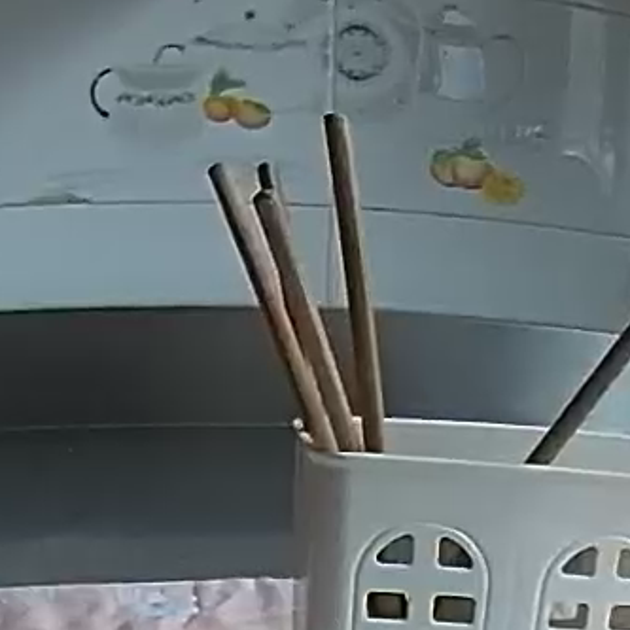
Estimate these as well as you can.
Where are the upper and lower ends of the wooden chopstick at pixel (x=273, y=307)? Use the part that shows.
(x=217, y=162) and (x=327, y=453)

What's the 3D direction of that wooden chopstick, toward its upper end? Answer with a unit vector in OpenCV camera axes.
x=-0.33, y=-0.94, z=0.11

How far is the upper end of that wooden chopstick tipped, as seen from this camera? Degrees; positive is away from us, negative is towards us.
7

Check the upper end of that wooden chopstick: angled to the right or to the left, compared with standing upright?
left

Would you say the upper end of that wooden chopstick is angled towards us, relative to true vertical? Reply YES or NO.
NO

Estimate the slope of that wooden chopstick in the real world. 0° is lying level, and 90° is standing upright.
65°

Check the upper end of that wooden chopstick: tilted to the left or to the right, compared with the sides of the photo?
left

